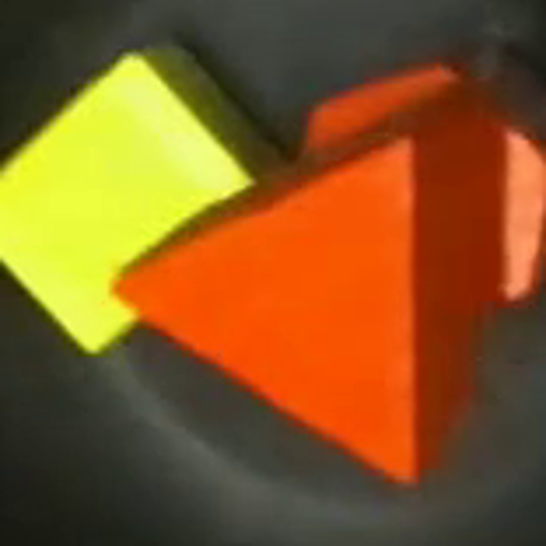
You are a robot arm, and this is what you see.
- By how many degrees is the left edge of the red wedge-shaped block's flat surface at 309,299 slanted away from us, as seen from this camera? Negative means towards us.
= 18
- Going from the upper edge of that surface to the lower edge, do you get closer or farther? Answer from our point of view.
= farther
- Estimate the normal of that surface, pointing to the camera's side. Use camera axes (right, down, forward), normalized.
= x=-0.32, y=0.20, z=-0.93
